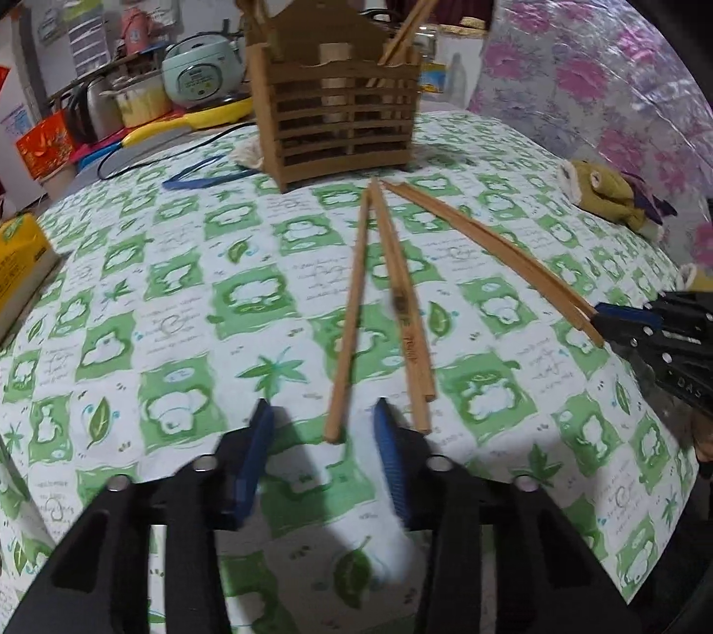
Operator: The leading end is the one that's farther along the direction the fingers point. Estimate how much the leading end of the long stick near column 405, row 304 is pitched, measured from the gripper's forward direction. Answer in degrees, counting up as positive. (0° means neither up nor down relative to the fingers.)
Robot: 38
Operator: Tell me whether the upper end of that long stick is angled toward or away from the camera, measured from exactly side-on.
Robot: Away from the camera
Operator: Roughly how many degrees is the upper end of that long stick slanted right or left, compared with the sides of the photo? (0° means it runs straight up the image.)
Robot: 12° left
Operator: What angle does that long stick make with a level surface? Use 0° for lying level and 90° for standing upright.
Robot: 1°
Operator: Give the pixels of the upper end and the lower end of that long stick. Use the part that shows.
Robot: column 372, row 178 and column 427, row 433
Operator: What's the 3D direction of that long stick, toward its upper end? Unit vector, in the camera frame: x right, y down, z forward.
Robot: [-0.06, -0.77, 0.63]
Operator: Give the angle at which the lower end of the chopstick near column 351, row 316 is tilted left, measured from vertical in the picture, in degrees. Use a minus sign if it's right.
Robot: 8
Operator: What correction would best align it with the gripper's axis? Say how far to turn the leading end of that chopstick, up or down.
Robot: Turn it 39° down
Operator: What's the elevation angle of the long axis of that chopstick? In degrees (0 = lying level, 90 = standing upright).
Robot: 0°
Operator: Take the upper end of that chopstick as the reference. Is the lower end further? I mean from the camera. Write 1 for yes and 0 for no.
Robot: 0
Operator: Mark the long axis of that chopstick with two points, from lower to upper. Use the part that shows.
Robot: column 332, row 443 and column 367, row 189
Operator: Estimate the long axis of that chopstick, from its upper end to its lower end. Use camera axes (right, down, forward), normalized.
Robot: [-0.10, 0.77, -0.63]
